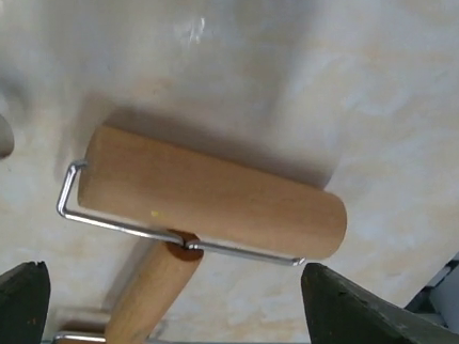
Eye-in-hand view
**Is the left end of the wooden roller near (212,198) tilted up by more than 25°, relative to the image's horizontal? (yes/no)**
No

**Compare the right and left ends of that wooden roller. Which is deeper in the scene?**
The right end

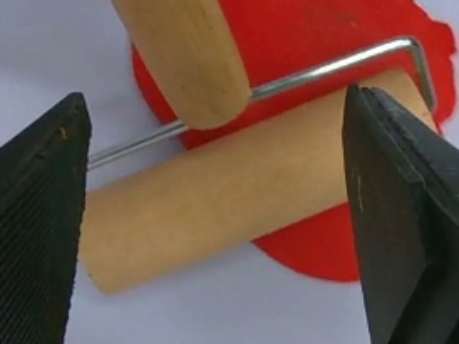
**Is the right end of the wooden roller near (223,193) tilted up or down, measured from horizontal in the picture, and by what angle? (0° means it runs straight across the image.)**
23° up

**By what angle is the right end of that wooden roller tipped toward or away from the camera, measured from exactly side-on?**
0°

